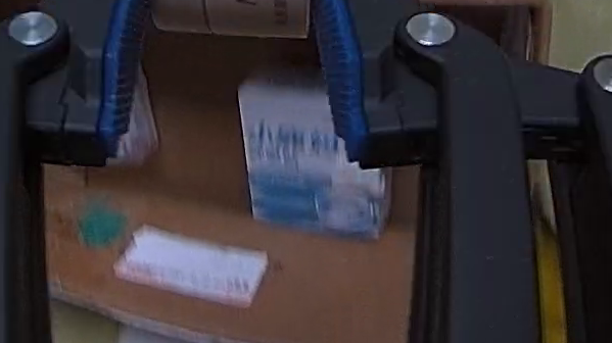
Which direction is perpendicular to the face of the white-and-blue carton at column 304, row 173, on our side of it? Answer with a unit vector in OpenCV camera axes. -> (-0.32, 0.59, -0.74)
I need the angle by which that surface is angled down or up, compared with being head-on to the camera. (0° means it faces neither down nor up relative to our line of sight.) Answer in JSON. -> {"direction": "down", "degrees": 39}
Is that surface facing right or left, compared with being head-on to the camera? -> left
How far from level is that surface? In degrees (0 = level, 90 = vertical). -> 23 deg
